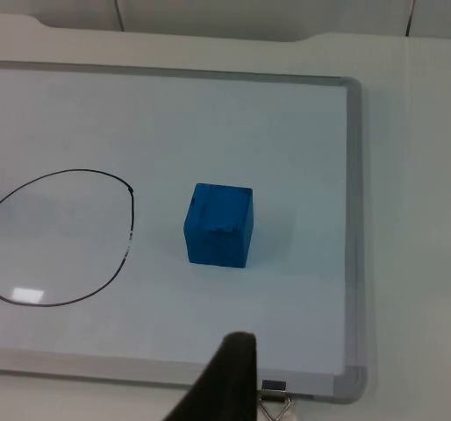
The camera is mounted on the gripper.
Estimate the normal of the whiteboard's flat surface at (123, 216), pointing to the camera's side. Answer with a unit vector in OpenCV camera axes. [-0.08, -0.67, -0.74]
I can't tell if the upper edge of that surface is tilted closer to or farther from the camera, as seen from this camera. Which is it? farther
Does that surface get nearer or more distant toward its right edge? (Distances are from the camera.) nearer
